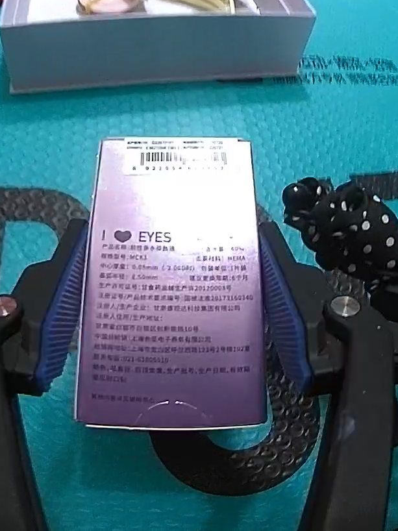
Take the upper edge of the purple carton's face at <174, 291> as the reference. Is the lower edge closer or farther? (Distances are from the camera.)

Closer.

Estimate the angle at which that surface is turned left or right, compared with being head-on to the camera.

4° right.

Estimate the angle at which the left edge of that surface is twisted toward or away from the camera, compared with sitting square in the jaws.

2° toward.

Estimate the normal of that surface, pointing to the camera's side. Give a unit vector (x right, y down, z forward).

x=0.12, y=-0.25, z=-0.96

